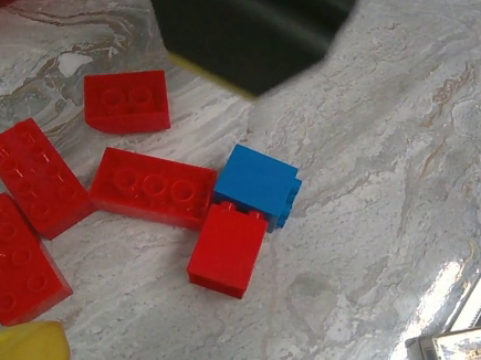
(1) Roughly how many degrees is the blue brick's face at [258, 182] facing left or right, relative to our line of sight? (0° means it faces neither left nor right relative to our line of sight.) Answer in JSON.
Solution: {"direction": "right", "degrees": 6}
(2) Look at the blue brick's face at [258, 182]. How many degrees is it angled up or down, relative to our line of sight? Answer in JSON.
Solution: {"direction": "up", "degrees": 22}
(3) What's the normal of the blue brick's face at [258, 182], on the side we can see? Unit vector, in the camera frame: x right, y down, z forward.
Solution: (0.06, -0.37, -0.93)
